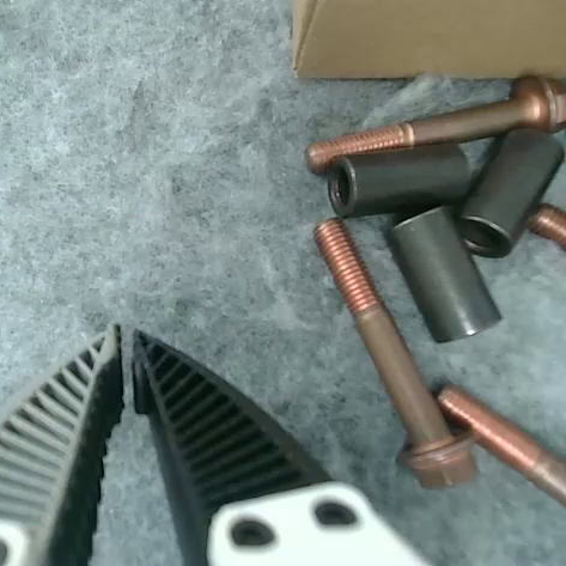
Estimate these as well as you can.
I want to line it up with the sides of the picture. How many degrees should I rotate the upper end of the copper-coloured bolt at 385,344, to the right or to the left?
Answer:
turn it 26 degrees right
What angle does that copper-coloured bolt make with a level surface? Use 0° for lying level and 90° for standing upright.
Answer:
4 degrees
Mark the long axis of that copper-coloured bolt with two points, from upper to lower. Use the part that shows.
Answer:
324,222 and 454,485
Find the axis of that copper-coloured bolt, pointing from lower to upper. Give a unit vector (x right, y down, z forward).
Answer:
(-0.39, -0.90, 0.20)
